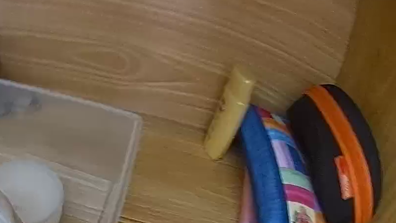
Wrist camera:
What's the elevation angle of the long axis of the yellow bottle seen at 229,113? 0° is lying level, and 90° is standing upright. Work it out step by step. Ends: upper 245,69; lower 210,157
Axis, lower to upper (right, down, forward): x=0.33, y=-0.81, z=-0.48
Up: x=0.35, y=-0.81, z=-0.47
Result: 88 deg
